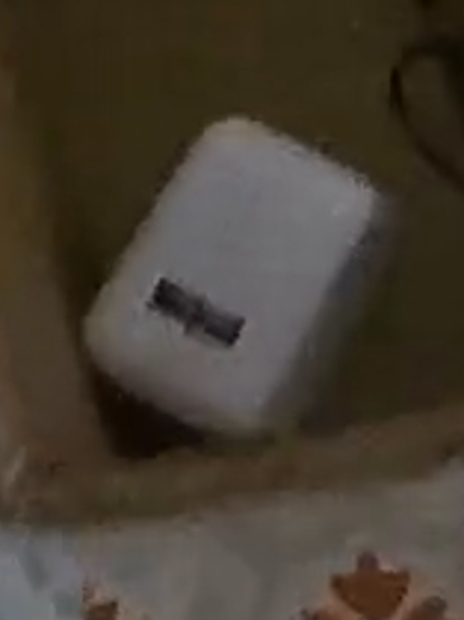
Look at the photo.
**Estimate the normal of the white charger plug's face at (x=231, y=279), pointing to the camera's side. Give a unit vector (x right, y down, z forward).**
[-0.11, 0.03, -0.99]

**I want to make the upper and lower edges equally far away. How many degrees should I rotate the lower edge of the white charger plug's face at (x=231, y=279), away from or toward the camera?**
turn it toward the camera by 1 degree

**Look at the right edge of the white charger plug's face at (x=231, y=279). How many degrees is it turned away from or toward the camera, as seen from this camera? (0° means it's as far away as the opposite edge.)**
toward by 6 degrees

